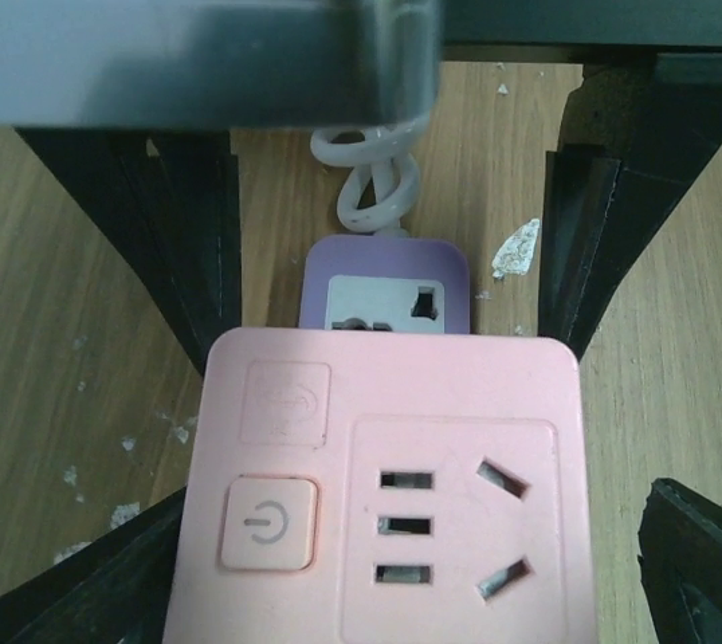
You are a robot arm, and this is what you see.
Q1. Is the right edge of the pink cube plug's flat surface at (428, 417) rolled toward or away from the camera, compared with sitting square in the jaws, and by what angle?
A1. 4° away

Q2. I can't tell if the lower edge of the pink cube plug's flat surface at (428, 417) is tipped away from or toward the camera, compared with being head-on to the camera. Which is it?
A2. toward

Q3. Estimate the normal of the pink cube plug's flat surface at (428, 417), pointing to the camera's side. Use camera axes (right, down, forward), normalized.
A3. x=-0.06, y=-0.35, z=-0.93

